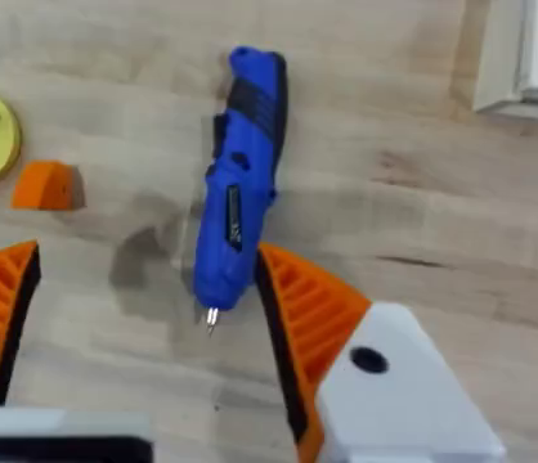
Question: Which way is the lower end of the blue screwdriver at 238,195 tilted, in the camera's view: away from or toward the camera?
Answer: Toward

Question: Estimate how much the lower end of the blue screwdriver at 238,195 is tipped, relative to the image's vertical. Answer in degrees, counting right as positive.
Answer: -12

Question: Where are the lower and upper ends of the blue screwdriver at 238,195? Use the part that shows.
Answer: 208,333 and 269,49

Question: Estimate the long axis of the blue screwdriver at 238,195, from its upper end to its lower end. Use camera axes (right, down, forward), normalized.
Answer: [-0.20, 0.98, -0.09]

